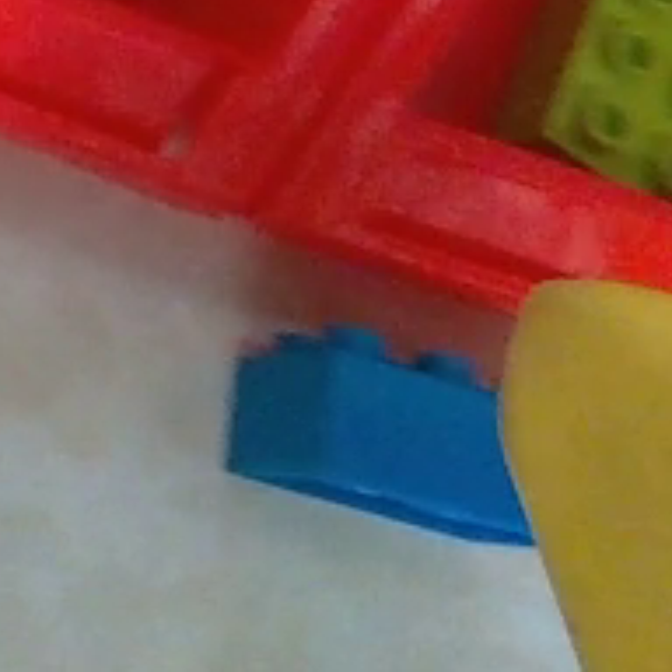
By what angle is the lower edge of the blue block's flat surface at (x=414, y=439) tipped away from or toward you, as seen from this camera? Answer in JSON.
{"direction": "toward", "degrees": 1}
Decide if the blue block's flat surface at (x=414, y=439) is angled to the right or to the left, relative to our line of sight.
right
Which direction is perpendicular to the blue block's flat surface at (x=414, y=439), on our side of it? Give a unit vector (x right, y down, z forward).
(0.53, -0.07, -0.85)
